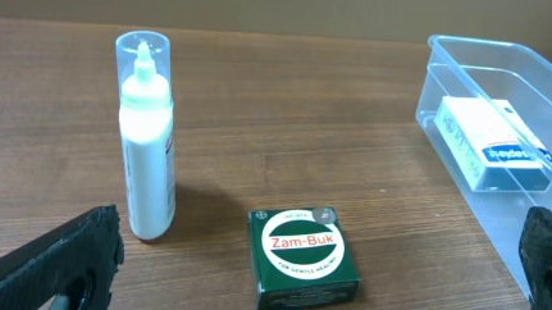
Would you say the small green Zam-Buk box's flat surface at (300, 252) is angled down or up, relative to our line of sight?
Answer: Up.
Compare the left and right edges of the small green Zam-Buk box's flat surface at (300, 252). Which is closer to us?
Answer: The left edge.
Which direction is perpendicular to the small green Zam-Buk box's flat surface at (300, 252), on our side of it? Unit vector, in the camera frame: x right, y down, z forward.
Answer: [0.12, -0.74, -0.66]
